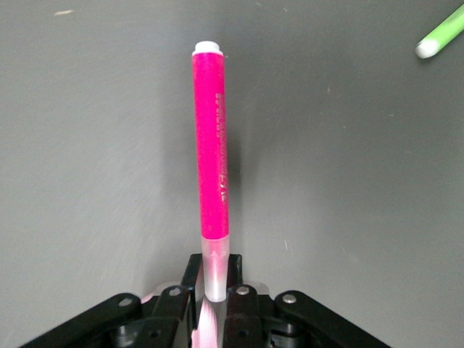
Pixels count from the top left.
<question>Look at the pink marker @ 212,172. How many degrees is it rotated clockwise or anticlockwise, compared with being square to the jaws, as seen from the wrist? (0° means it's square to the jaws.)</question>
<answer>1 degree anticlockwise</answer>
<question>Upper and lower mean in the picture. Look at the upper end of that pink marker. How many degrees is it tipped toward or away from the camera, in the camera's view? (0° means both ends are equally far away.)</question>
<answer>11 degrees toward</answer>
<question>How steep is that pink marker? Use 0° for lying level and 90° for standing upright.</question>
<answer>2 degrees</answer>
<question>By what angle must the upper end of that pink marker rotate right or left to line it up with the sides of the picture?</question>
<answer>turn it 3 degrees right</answer>
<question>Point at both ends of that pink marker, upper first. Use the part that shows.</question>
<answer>206,41 and 218,301</answer>
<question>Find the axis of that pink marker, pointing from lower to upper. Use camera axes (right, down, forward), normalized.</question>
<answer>[-0.03, -0.99, -0.17]</answer>
